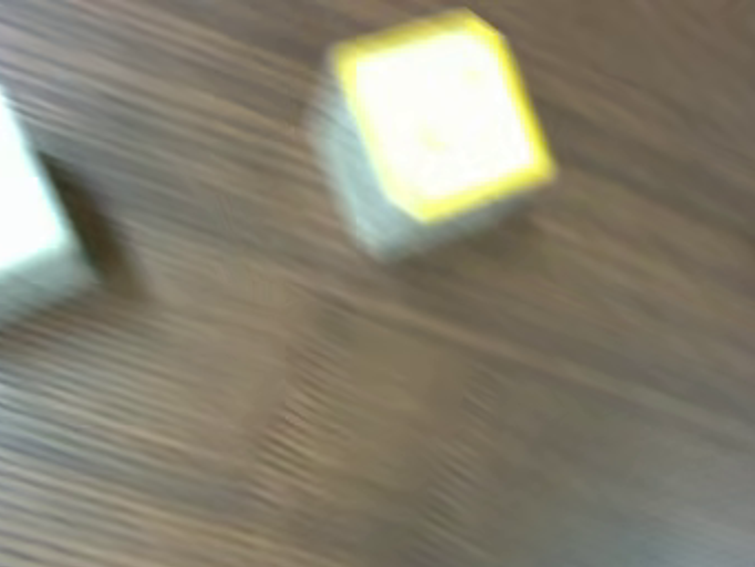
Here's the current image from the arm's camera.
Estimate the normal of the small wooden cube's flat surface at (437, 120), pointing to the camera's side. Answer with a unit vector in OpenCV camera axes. (0.24, -0.15, -0.96)
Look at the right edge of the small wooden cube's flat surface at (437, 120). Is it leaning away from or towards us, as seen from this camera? Away.
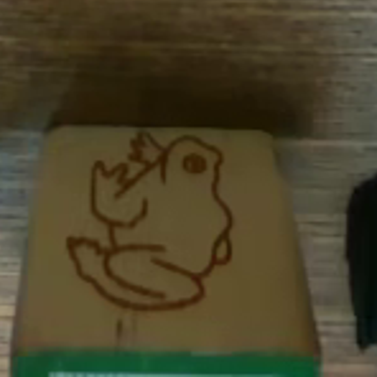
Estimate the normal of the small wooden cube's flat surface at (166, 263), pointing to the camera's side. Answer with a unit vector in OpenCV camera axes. (0.06, -0.67, -0.74)
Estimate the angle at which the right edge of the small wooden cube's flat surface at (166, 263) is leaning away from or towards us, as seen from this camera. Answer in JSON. {"direction": "away", "degrees": 4}
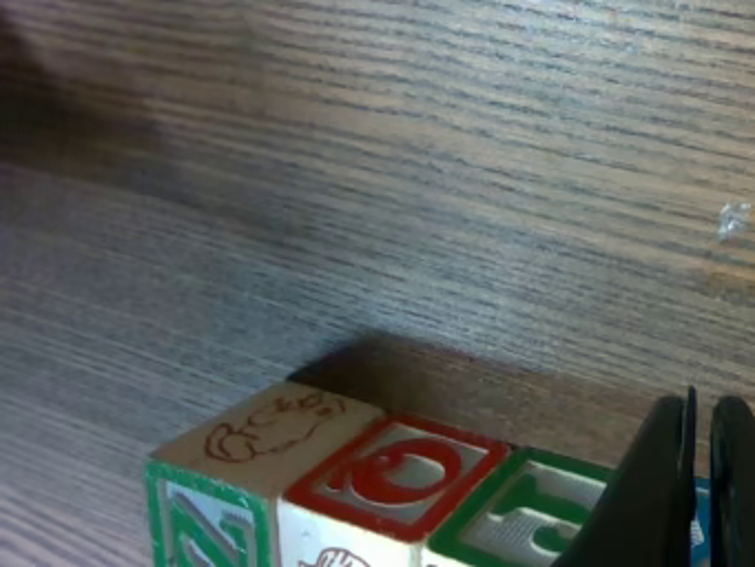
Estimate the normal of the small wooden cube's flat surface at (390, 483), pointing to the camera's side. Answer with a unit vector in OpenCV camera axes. (-0.04, -0.91, -0.41)
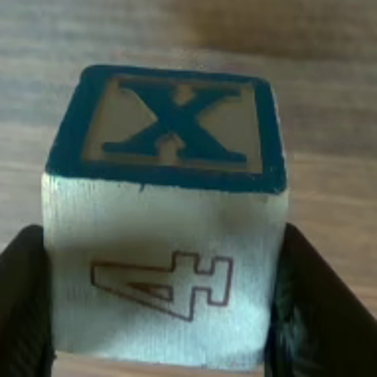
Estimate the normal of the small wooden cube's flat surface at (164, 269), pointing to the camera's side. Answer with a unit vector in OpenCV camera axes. (-0.08, 0.60, -0.80)
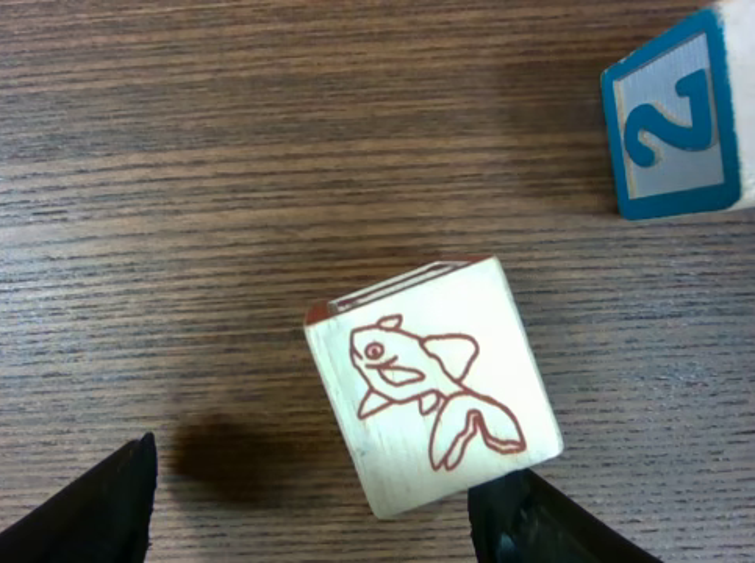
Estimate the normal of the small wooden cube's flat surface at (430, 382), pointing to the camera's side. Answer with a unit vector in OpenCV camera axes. (0.09, 0.06, -0.99)
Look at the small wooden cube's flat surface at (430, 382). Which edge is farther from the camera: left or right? Right.
